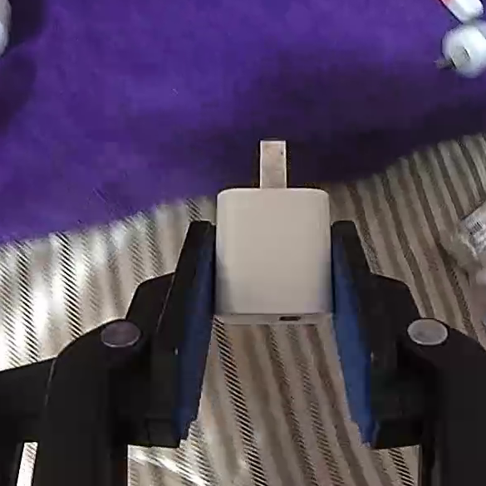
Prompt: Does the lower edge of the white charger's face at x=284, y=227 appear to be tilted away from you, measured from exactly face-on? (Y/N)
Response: N

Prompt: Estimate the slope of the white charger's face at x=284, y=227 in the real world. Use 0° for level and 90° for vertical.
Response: 8 deg

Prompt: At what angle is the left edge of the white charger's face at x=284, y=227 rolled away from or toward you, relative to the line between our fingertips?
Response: toward by 6 deg

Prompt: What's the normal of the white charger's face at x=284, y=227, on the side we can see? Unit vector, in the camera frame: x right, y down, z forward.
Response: x=0.07, y=-0.33, z=-0.94

